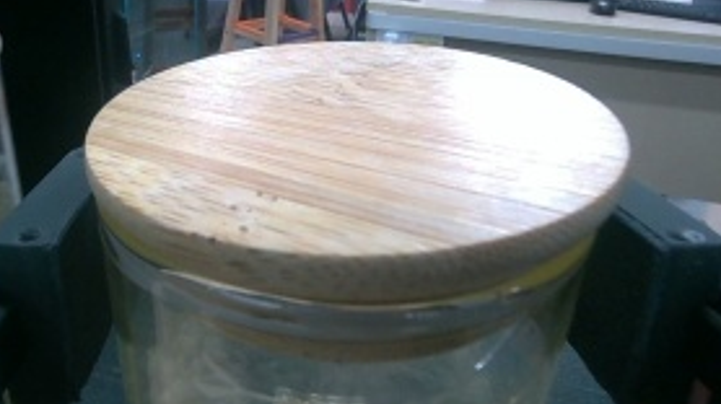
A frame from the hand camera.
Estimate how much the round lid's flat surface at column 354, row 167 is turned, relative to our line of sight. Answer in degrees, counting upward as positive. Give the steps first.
Normal (right, down, forward): x=0.06, y=-0.82, z=-0.56
Result: 59

